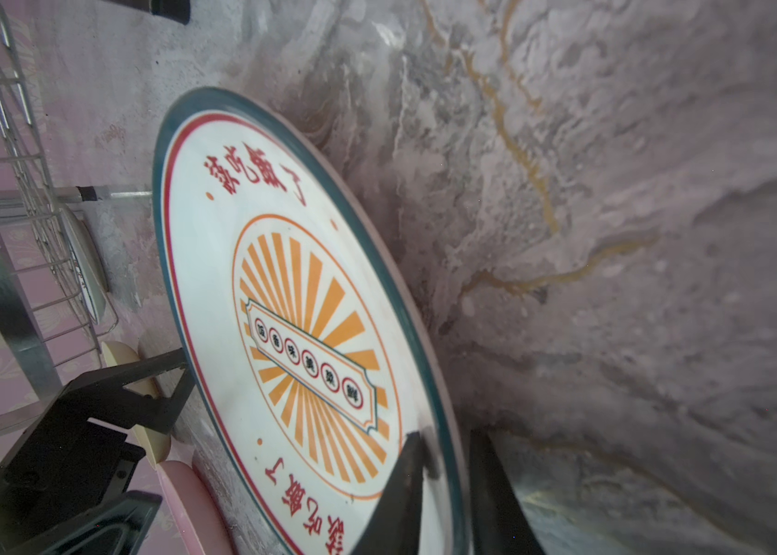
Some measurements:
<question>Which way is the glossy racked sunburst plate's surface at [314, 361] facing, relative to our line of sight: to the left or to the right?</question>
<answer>to the left</answer>
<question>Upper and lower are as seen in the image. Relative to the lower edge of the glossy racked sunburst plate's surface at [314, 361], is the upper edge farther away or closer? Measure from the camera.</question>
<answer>closer</answer>
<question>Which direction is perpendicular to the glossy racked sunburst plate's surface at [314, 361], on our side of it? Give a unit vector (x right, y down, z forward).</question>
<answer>[-0.69, 0.26, -0.67]</answer>
